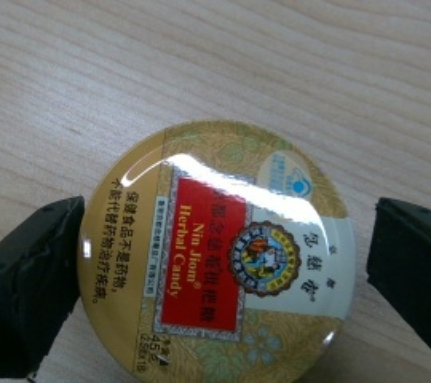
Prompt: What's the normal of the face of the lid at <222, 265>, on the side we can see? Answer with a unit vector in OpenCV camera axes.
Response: x=0.05, y=-0.16, z=-0.99

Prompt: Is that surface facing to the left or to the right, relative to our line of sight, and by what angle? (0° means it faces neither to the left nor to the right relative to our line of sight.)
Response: 4 degrees to the right

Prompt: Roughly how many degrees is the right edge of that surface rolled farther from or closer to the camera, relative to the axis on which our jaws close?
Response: 0 degrees

